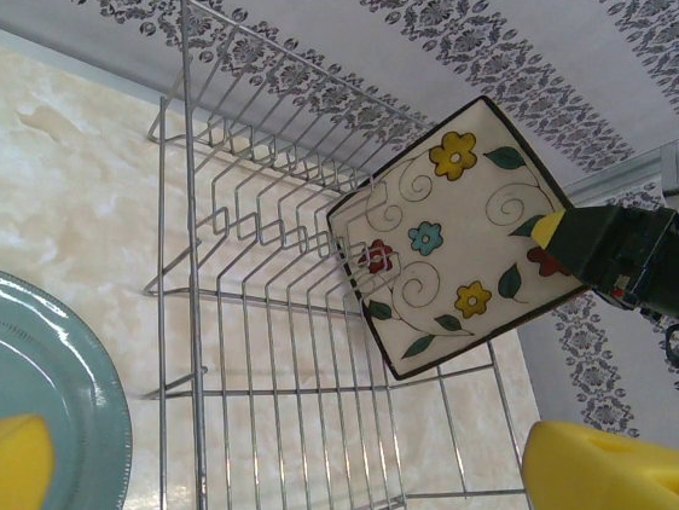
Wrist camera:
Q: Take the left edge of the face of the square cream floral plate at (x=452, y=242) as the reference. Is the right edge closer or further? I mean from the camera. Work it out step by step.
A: Normal (right, down, forward): [-0.58, -0.16, -0.79]
Result: closer
